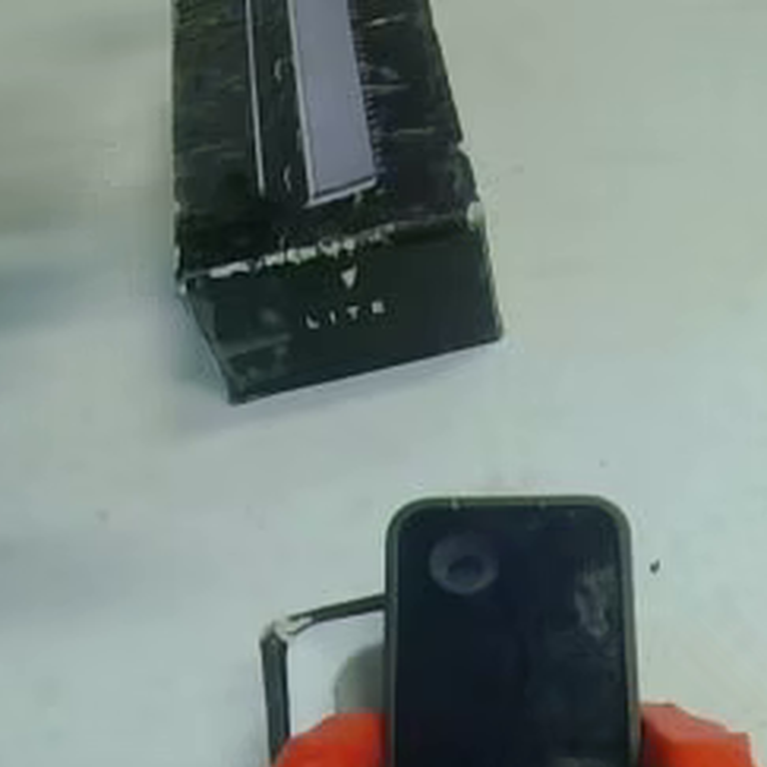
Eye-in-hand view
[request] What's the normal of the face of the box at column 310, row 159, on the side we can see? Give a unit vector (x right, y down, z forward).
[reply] [-0.24, -0.71, -0.66]
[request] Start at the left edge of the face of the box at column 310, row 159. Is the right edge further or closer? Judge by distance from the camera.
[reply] closer
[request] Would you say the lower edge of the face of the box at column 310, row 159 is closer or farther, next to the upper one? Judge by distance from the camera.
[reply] closer
